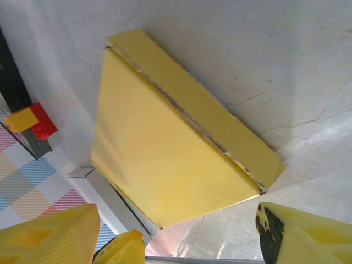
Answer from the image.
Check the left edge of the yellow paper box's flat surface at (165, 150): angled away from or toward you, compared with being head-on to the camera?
Away
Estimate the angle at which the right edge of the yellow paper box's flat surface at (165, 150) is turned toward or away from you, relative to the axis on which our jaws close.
36 degrees toward
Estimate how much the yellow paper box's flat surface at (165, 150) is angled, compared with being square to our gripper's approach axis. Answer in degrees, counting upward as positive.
-16
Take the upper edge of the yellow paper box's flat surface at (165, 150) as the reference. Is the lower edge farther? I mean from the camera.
Yes
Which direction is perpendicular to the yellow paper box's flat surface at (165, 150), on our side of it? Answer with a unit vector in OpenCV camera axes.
[-0.58, 0.55, -0.60]
